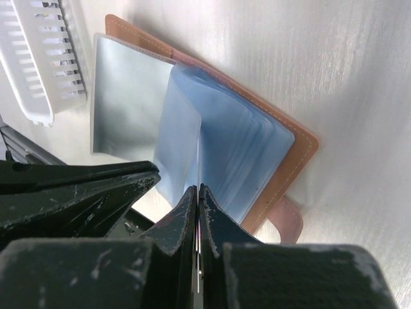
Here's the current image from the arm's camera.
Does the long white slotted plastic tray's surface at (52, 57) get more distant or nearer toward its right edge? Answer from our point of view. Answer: More distant
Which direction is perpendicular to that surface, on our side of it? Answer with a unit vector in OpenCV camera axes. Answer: x=0.88, y=0.08, z=-0.47
